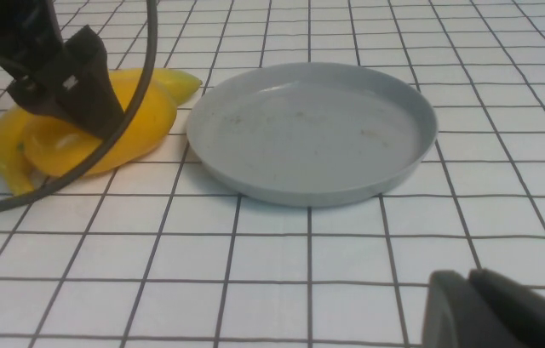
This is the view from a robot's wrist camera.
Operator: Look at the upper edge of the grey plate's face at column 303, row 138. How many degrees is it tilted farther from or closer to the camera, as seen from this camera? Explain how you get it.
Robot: Normal (right, down, forward): [-0.02, -0.79, -0.61]
Result: Farther by 57°
